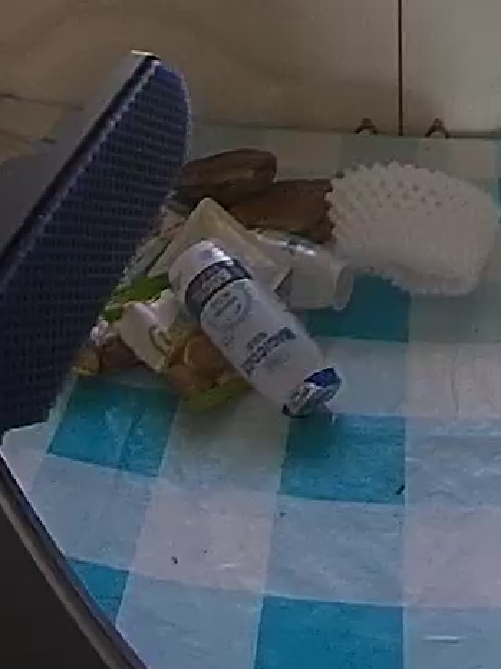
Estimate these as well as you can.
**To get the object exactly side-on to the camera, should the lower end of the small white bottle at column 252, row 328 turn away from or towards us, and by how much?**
Turn it away from us by 15°

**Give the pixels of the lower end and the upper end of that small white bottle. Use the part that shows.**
column 323, row 406 and column 185, row 246

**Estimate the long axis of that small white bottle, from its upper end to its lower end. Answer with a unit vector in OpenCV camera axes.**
[0.61, 0.75, -0.26]

